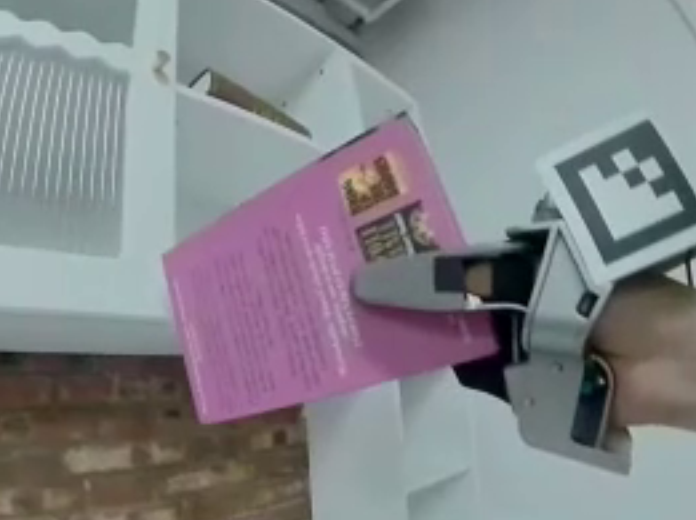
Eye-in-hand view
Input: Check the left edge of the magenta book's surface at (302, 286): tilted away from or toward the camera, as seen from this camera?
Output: away
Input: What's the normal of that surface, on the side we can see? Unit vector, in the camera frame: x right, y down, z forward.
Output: [-0.34, -0.17, -0.92]
